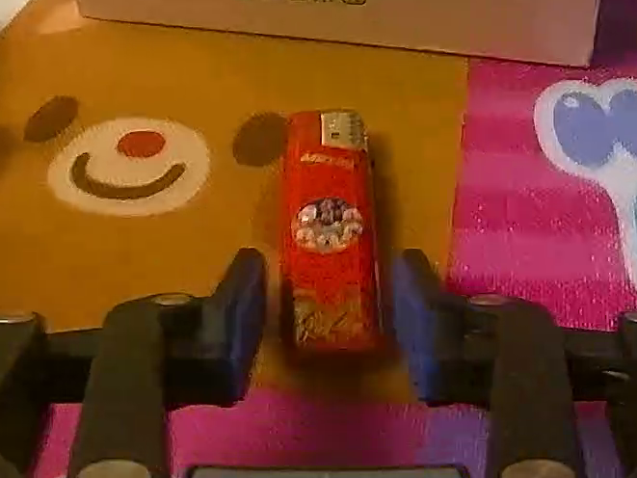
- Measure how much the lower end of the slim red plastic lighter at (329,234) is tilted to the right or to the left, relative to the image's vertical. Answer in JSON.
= {"direction": "right", "degrees": 4}
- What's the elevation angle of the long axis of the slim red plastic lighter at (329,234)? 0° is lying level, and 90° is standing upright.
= 4°
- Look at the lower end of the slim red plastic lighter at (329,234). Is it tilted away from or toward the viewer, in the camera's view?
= toward
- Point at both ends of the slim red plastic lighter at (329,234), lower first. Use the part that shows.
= (338,358) and (320,110)
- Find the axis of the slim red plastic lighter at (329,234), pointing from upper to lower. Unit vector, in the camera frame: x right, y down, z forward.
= [0.05, 0.80, -0.60]
